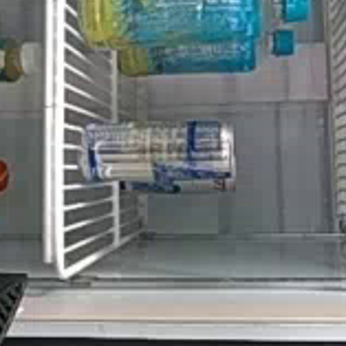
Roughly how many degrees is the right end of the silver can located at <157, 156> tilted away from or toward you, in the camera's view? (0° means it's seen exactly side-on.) toward me by 7 degrees
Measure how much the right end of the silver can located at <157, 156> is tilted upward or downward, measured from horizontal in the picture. downward by 2 degrees
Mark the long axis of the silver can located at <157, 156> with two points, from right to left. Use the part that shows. <235, 159> and <77, 153>
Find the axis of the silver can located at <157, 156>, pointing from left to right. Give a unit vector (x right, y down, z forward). x=0.99, y=0.04, z=-0.09
